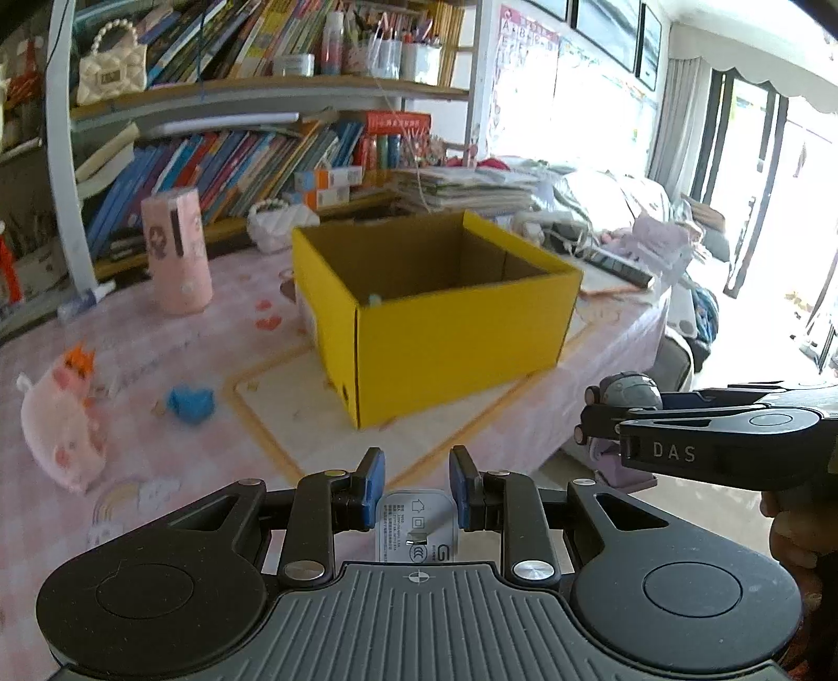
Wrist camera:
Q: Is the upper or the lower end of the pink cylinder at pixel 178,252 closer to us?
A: Upper.
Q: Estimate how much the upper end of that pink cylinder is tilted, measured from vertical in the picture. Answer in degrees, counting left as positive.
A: 8
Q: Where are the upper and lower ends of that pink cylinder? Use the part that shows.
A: 171,190 and 189,315
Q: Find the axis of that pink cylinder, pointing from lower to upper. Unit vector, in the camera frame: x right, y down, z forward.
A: x=0.09, y=-0.85, z=-0.52
